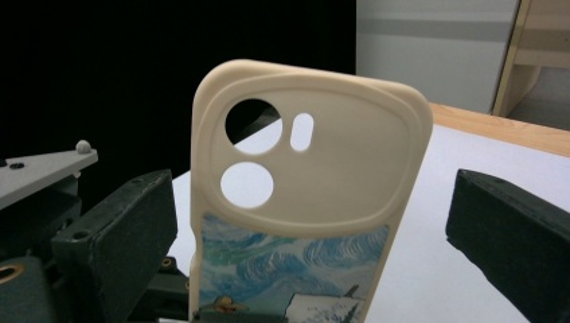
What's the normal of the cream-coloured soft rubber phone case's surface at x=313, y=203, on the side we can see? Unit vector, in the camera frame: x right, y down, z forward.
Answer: [0.06, 0.38, -0.92]
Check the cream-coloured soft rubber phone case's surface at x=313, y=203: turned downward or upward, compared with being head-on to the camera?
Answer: down
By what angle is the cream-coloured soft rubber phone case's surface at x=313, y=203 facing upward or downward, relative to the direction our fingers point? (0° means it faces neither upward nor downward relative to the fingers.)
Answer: down by 4°
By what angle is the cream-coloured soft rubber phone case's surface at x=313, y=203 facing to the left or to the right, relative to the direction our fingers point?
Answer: right by 3°
